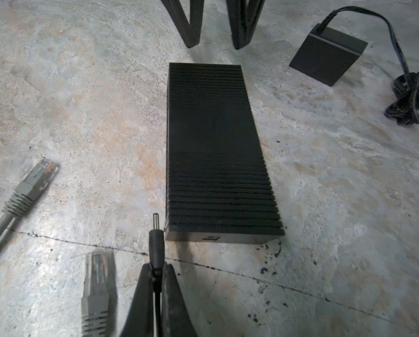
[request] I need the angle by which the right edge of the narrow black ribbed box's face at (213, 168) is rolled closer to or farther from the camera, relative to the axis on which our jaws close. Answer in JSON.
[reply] {"direction": "none", "degrees": 0}
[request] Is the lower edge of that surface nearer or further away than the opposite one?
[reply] nearer
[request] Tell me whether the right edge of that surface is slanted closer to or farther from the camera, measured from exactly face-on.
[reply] farther
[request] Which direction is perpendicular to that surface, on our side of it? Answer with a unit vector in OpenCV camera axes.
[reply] [0.25, -0.48, -0.84]
